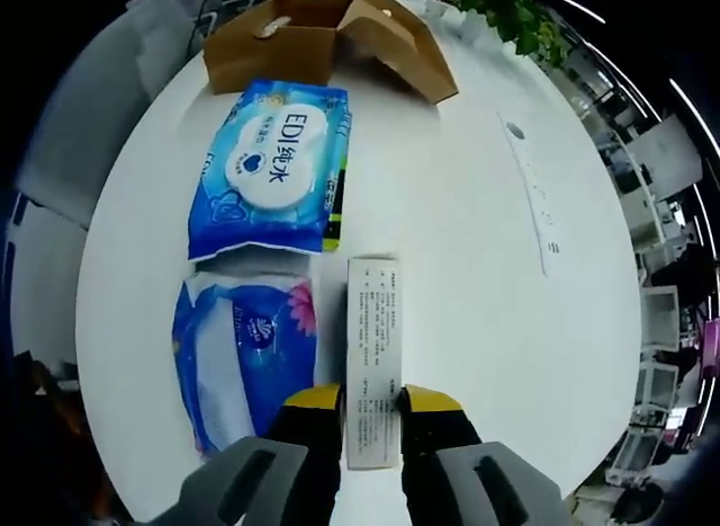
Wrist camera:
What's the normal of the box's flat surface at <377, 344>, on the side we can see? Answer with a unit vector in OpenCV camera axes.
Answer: [0.00, -0.29, -0.96]
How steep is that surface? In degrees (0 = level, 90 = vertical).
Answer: 11°
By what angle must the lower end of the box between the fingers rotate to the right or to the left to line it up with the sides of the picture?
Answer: 0°
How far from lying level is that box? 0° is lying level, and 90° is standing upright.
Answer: 3°
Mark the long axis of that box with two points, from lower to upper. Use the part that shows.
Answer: <374, 470> and <374, 258>
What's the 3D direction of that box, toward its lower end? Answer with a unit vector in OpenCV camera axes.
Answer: [-0.01, 0.95, -0.30]
